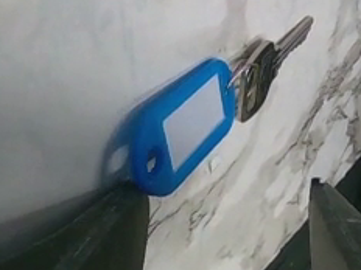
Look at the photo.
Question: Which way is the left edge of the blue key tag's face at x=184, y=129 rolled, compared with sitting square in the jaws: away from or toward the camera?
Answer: toward

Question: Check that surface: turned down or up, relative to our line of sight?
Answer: down

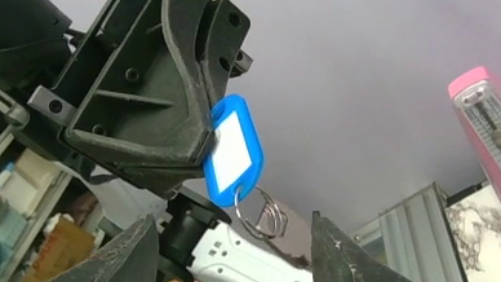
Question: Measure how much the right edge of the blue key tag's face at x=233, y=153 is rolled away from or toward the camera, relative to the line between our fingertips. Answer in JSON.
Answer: {"direction": "toward", "degrees": 41}

